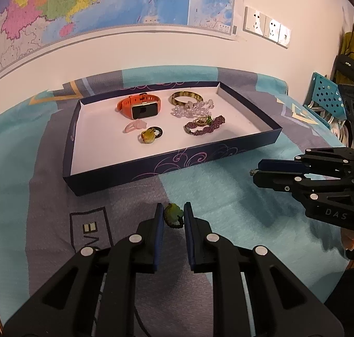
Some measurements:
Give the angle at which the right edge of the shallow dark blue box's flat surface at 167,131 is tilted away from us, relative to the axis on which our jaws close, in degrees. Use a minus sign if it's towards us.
3

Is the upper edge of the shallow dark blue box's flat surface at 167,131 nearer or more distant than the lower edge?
more distant

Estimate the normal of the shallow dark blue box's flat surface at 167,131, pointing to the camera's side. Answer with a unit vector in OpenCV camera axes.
x=0.08, y=-0.63, z=-0.77

